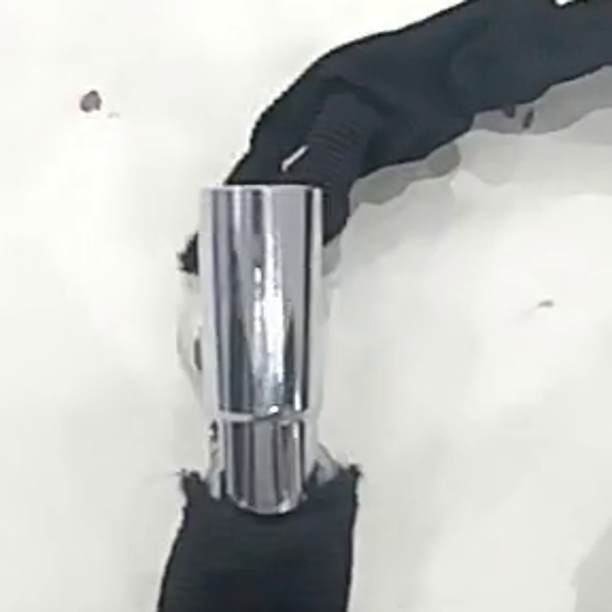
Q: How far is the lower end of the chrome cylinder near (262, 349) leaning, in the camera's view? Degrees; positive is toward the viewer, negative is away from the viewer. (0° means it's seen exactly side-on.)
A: 1
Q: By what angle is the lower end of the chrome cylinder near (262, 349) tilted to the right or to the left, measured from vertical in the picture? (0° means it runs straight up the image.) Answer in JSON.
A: {"direction": "right", "degrees": 1}
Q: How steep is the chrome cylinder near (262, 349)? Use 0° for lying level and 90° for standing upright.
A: 20°
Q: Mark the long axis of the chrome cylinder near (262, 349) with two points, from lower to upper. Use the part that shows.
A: (264, 513) and (260, 185)
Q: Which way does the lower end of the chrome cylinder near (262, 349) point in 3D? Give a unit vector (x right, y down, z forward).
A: (0.02, 1.00, -0.05)
